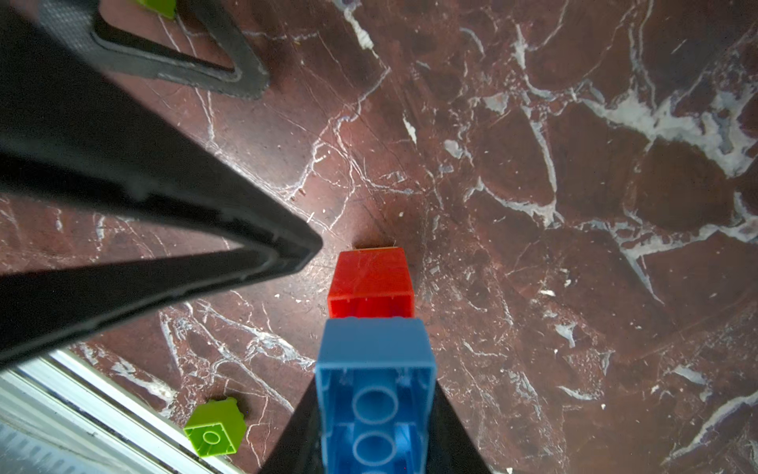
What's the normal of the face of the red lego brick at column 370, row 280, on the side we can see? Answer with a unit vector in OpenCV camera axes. (-0.04, -0.93, -0.36)
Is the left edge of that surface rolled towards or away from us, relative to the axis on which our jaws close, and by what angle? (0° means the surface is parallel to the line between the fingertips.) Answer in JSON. {"direction": "away", "degrees": 3}
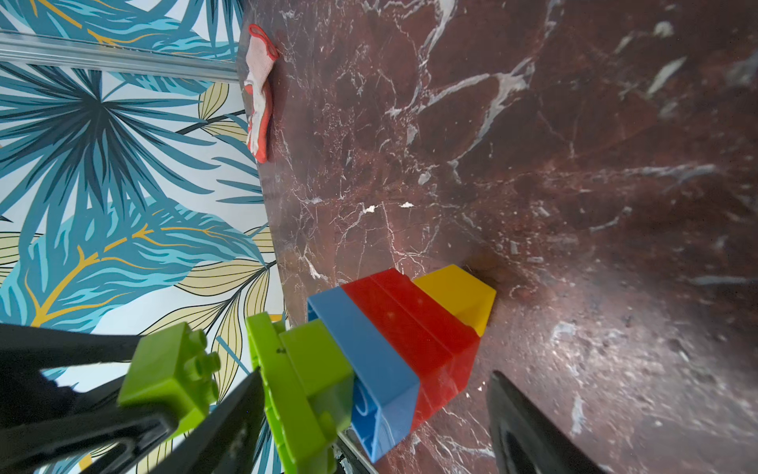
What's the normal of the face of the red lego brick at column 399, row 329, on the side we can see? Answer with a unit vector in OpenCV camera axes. (0.09, -0.89, -0.44)
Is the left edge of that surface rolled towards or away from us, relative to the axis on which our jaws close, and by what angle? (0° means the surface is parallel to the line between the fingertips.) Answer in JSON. {"direction": "towards", "degrees": 5}
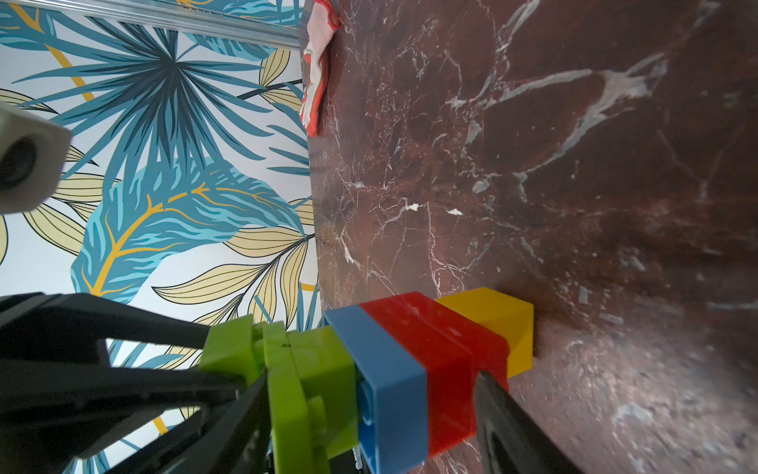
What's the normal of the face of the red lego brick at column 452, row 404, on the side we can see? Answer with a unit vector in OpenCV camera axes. (0.40, 0.14, -0.90)
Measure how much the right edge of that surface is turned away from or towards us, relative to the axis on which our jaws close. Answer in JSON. {"direction": "away", "degrees": 23}
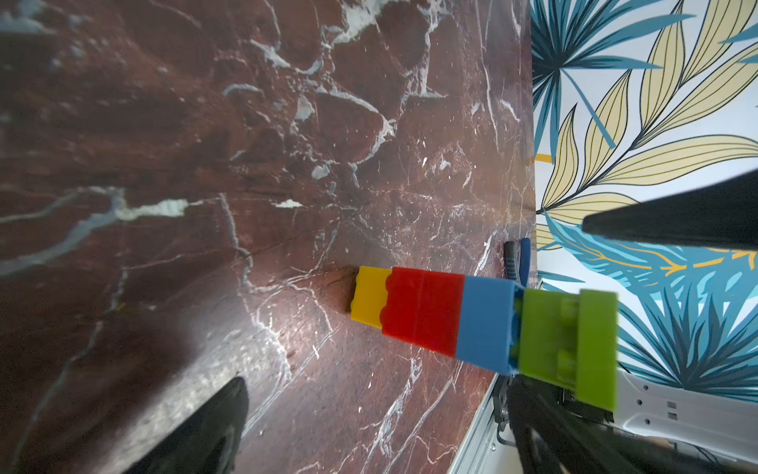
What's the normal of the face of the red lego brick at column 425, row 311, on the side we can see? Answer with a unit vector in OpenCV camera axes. (-0.68, -0.25, -0.69)
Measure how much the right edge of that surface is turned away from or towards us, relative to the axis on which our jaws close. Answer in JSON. {"direction": "towards", "degrees": 43}
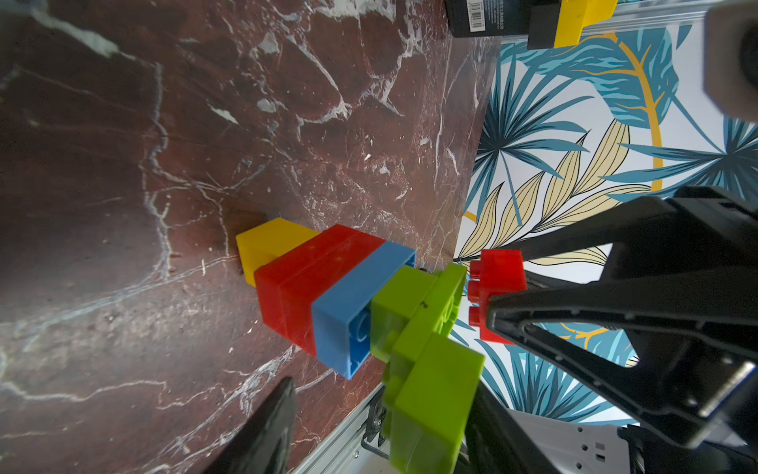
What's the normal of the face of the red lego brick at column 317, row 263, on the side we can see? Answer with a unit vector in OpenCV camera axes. (-0.02, -0.84, -0.53)
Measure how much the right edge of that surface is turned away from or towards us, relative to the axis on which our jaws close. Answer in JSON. {"direction": "towards", "degrees": 1}
